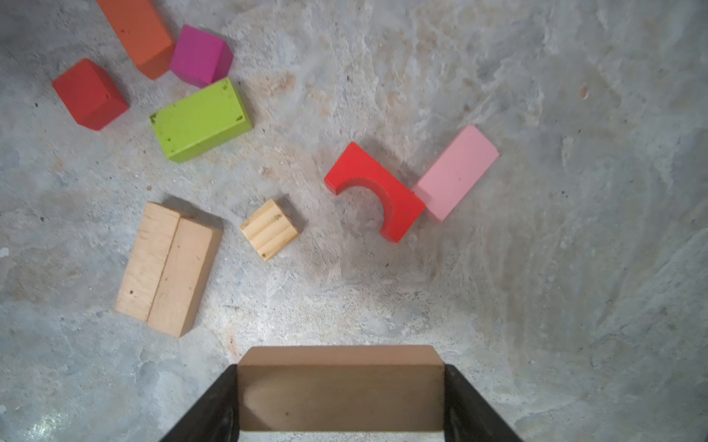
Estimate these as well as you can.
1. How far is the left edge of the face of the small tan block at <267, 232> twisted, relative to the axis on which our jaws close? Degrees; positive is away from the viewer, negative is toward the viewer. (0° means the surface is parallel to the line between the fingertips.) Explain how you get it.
Normal (right, down, forward): [0.05, -0.04, -1.00]
Line between the fingertips: [1.00, 0.00, 0.06]
Result: 0
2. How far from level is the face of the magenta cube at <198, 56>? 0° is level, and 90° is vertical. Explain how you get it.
Normal (right, down, forward): [0.06, -0.03, -1.00]
Up: [0.06, -0.03, -1.00]
Result: 0°.
